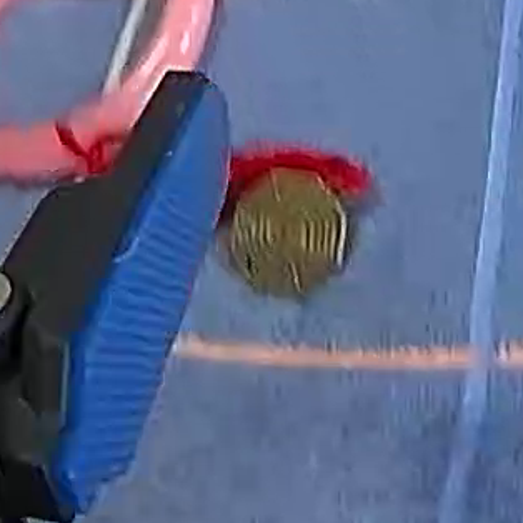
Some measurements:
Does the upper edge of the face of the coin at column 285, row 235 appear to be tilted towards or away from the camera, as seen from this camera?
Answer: away from the camera
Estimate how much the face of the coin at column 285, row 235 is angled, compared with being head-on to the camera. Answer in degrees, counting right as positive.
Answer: -23
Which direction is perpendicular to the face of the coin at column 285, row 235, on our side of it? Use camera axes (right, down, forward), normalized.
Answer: x=-0.41, y=-0.15, z=-0.90
